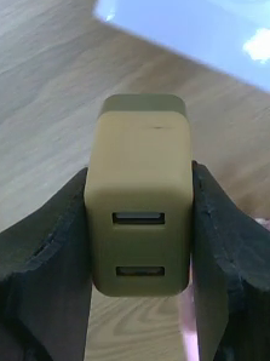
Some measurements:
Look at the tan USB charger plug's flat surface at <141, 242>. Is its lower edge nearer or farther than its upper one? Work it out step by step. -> Normal (right, down, forward): x=-0.06, y=0.54, z=-0.84
Result: Farther
